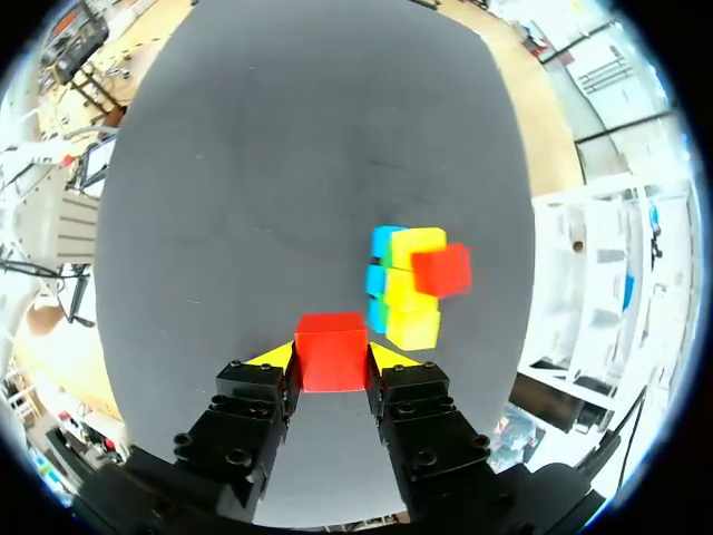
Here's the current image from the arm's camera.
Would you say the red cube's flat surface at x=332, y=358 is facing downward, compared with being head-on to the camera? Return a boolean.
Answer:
True
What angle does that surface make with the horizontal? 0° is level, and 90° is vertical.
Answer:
10°.
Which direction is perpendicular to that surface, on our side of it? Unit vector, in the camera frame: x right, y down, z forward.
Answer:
(0.11, 0.15, -0.98)
